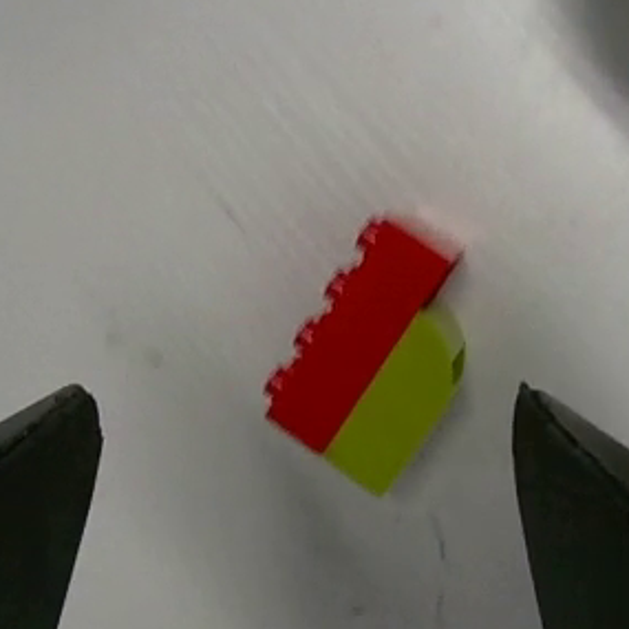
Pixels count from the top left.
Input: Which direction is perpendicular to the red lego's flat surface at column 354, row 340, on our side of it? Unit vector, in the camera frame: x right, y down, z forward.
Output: x=-0.26, y=0.13, z=-0.96
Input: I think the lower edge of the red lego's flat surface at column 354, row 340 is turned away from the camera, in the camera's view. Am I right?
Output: yes
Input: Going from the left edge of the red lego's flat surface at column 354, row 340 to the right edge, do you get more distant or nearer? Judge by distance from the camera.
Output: nearer
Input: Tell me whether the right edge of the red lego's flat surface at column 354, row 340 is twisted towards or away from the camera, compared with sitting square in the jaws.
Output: towards
